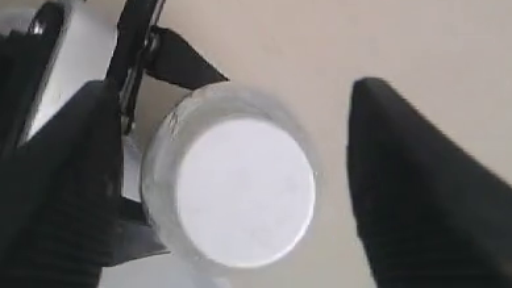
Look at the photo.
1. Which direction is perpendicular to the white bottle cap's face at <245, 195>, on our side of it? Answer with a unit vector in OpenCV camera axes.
[-0.01, -0.11, -0.99]
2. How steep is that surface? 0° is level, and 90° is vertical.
4°
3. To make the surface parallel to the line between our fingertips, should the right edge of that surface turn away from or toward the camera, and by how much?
Turn it away from the camera by 4°
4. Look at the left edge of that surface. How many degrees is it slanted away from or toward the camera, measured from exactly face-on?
Away from the camera by 2°
